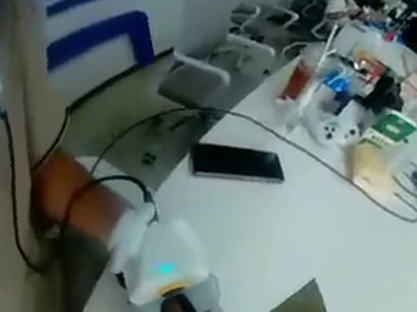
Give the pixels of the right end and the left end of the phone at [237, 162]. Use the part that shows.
[285, 169] and [189, 157]
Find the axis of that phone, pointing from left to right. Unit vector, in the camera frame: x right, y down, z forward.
(0.97, 0.14, 0.19)
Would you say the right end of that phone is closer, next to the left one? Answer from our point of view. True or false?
False
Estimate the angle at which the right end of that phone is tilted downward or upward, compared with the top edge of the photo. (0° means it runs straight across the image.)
Down by 7°
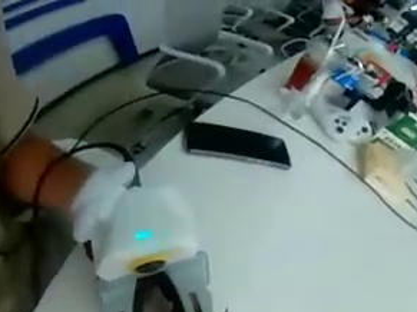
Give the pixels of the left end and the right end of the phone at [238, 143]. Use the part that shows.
[183, 134] and [293, 157]
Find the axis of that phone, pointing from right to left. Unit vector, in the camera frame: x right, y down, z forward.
(-0.96, -0.19, -0.18)
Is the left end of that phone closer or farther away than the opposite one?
Closer
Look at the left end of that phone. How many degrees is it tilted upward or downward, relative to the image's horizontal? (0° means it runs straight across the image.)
Up by 12°
